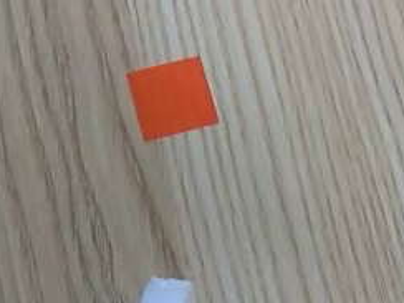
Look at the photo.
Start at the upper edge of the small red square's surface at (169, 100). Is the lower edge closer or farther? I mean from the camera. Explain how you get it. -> Normal (right, down, forward): [0.01, -0.51, -0.86]
Result: Closer
